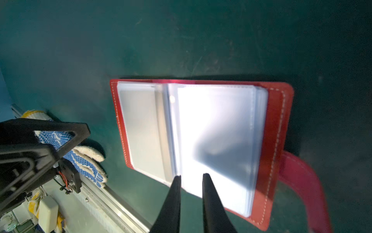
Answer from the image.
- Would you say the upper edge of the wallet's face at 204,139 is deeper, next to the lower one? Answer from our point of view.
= no
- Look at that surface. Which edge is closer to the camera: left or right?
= right
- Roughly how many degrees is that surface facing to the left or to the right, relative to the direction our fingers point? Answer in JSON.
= {"direction": "left", "degrees": 27}
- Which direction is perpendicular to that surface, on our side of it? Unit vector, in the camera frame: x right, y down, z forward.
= (-0.46, 0.32, -0.83)
